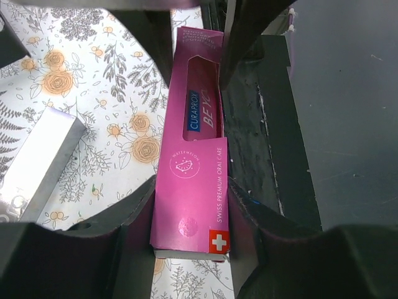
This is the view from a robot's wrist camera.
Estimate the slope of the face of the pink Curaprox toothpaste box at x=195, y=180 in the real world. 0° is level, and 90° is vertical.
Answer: 13 degrees.
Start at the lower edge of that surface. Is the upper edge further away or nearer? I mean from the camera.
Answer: Further away.
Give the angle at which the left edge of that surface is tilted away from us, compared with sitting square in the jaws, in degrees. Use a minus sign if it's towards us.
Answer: -4
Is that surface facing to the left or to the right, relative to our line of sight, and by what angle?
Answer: Right by 4 degrees.
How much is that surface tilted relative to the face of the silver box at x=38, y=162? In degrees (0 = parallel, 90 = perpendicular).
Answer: 13 degrees.
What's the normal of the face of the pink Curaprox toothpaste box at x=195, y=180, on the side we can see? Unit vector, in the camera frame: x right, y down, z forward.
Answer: x=0.08, y=-0.50, z=-0.86
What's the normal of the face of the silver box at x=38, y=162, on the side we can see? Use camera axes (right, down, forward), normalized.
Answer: x=0.13, y=-0.28, z=-0.95
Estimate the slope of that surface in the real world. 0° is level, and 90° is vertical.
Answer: 1 degree.
